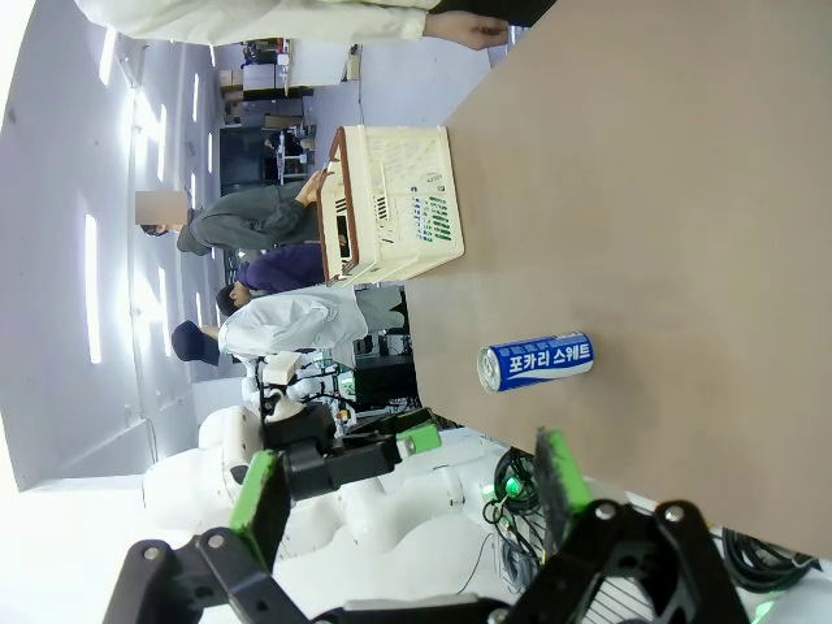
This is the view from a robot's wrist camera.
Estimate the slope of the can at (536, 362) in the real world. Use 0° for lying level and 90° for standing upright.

84°.

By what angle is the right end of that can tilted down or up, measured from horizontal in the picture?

12° up.

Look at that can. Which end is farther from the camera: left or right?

Right.

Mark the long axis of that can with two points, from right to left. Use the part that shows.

(594, 350) and (478, 373)

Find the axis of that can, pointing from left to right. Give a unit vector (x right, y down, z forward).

(0.97, -0.14, 0.22)

